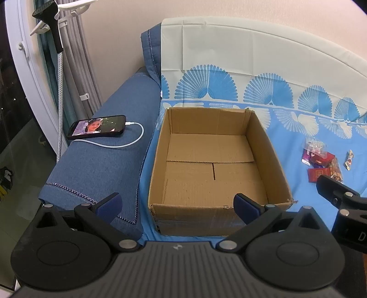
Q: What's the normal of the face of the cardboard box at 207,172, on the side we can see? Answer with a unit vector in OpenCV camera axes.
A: (-0.01, -0.73, -0.69)
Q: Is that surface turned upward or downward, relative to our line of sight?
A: Upward
